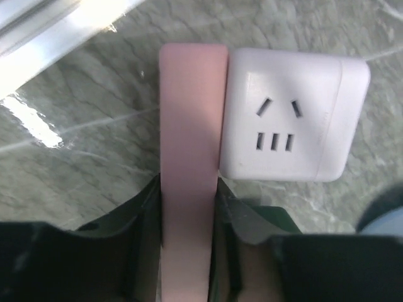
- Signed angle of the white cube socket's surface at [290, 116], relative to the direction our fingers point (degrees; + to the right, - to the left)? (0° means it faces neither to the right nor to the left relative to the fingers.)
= 3
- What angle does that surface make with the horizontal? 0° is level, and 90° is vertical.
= 15 deg.
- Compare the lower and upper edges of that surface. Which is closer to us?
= Upper.
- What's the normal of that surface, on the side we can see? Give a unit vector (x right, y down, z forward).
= x=0.04, y=0.36, z=-0.93
